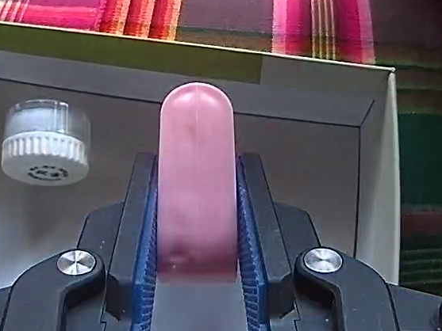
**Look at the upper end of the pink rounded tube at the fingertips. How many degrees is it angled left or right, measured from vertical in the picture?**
2 degrees right

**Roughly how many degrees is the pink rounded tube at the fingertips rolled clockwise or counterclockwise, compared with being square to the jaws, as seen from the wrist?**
3 degrees clockwise

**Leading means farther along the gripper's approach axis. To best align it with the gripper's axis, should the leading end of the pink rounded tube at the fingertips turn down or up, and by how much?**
turn it 49 degrees down

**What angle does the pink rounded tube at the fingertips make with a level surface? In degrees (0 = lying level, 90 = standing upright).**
9 degrees

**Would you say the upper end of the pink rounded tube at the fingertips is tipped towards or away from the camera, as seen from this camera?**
away

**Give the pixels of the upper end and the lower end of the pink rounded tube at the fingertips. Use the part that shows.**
column 202, row 83 and column 194, row 278

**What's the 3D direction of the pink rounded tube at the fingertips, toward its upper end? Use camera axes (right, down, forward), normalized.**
[0.02, -0.98, 0.22]

